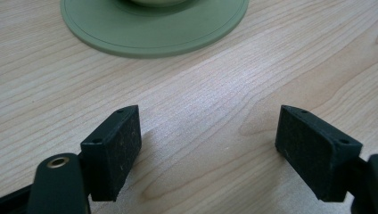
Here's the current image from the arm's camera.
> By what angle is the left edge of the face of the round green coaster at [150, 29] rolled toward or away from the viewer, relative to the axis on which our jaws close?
0 degrees.
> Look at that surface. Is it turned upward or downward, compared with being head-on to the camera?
Upward.
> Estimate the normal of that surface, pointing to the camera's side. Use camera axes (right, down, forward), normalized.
[0.00, -0.47, -0.89]
